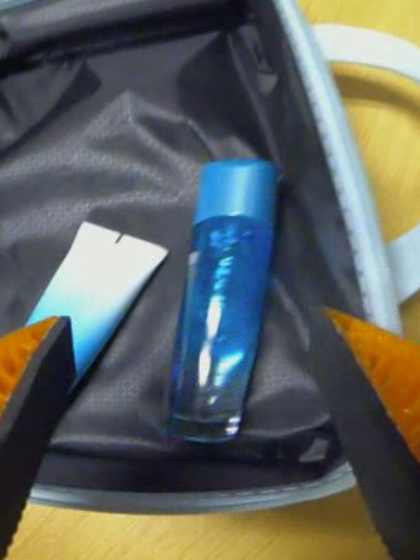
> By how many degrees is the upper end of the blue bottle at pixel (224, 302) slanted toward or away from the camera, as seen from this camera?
1° away
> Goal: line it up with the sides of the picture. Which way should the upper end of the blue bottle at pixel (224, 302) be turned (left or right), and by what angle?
Turn it 9° left
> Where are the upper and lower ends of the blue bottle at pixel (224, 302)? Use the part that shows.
(245, 159) and (198, 441)
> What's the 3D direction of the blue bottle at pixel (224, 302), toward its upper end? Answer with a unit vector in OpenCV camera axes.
[0.14, -0.99, 0.06]
